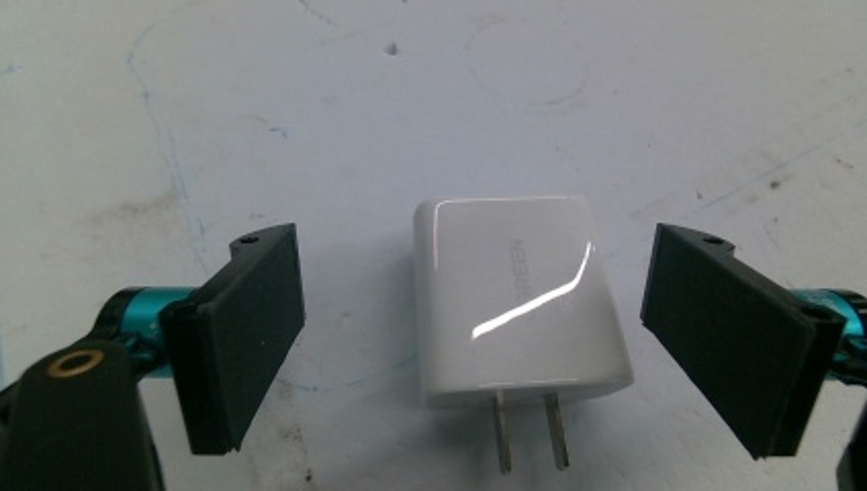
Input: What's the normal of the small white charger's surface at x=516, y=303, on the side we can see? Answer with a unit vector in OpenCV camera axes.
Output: [0.04, -0.47, -0.88]
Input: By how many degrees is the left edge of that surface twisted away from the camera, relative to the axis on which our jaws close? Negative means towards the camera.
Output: -2
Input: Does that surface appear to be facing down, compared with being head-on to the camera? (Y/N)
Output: N
